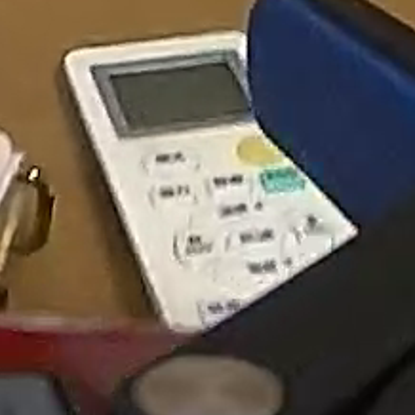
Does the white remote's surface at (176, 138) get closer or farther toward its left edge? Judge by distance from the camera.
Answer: closer
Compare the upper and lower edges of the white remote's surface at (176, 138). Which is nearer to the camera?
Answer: lower
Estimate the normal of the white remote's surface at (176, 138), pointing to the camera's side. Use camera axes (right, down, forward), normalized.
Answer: (0.11, -0.76, -0.64)
